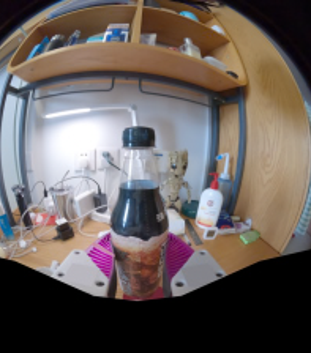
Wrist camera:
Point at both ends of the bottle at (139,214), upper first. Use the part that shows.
(139,126) and (138,298)

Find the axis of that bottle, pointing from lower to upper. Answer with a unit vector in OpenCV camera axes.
[0.01, -1.00, -0.02]

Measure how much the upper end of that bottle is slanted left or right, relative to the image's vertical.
0 degrees

